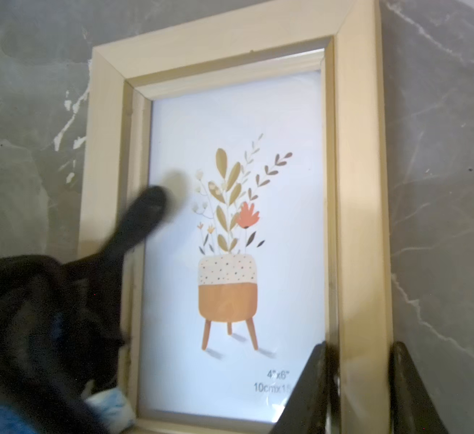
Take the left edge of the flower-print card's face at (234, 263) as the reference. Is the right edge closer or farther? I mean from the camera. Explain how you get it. Normal (right, down, forward): (-0.61, -0.07, -0.79)
Result: Closer.
